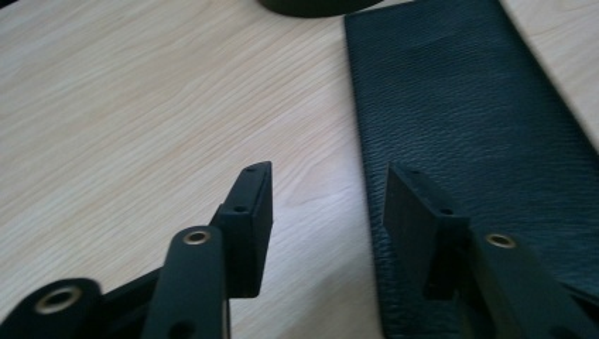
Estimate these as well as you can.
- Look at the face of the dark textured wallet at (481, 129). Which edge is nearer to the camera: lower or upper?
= the lower edge
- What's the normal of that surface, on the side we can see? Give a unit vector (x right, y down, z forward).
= [-0.20, -0.48, -0.86]
